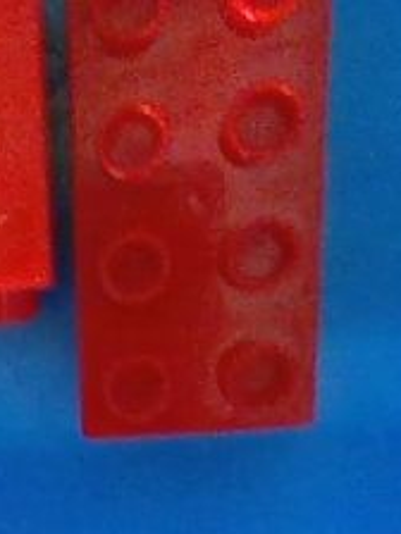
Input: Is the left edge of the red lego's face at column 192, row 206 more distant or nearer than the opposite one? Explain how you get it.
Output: Normal (right, down, forward): [0.16, 0.06, -0.98]
Result: Nearer
